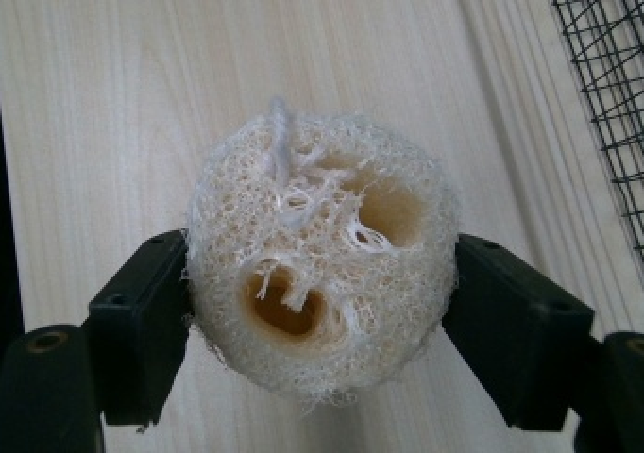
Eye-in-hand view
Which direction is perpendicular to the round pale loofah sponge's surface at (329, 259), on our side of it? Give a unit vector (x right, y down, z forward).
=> (0.15, 0.00, -0.99)
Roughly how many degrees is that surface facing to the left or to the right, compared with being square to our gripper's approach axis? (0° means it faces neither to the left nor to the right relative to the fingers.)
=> 2° to the right.
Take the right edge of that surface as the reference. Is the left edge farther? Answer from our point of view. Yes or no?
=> No.
